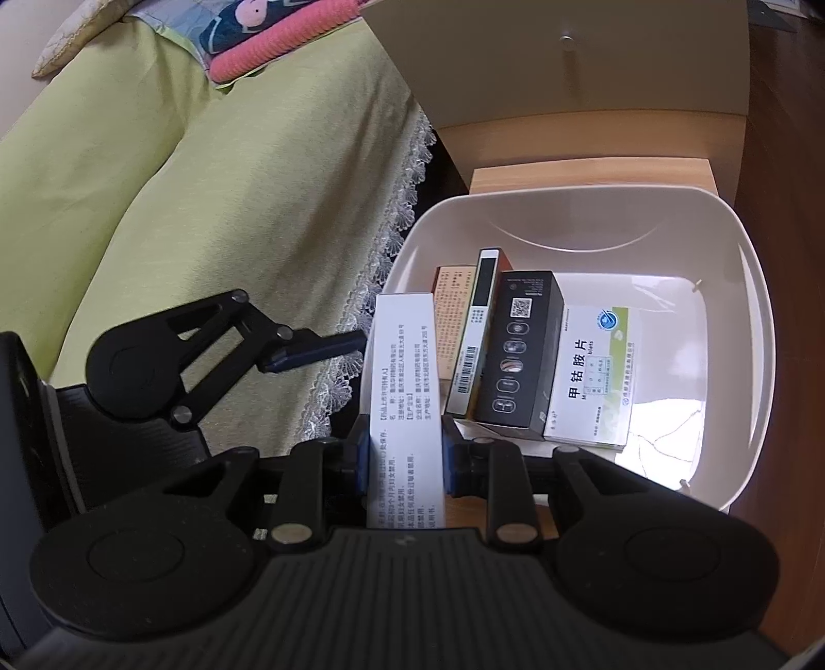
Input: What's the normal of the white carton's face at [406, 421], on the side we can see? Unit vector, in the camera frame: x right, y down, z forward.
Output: [0.00, -0.59, -0.81]
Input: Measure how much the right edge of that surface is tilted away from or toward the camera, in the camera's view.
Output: 1° toward
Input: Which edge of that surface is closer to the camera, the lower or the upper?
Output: lower
